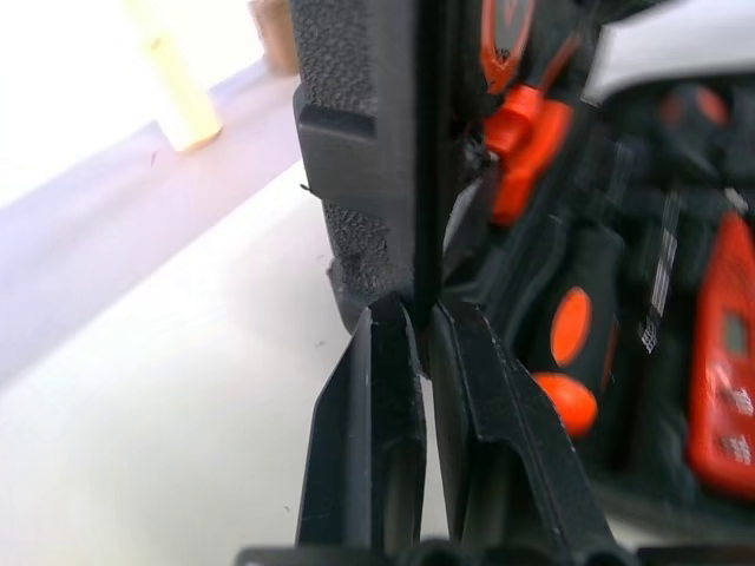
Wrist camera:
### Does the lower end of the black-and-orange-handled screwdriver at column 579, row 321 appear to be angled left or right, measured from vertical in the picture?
Left

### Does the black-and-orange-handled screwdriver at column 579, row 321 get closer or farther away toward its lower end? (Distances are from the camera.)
Closer

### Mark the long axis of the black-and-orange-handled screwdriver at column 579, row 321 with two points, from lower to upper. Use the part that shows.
column 556, row 432 and column 602, row 210

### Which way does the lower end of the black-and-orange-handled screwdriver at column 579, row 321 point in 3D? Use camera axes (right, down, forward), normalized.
[-0.41, 0.69, -0.59]

